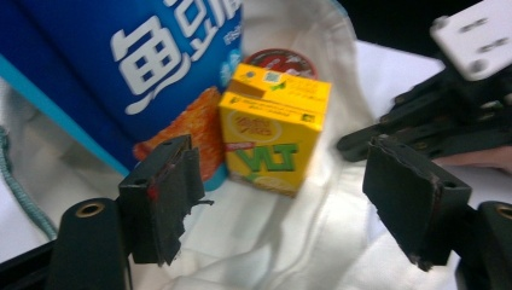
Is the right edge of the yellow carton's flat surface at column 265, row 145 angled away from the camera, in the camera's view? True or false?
false
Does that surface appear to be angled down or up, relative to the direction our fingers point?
down
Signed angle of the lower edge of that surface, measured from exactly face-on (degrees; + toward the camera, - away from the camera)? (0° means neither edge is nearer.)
-55
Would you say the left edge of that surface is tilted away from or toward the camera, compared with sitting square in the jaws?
away from the camera
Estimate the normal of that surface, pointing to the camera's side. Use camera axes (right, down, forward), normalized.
x=-0.28, y=0.79, z=-0.55
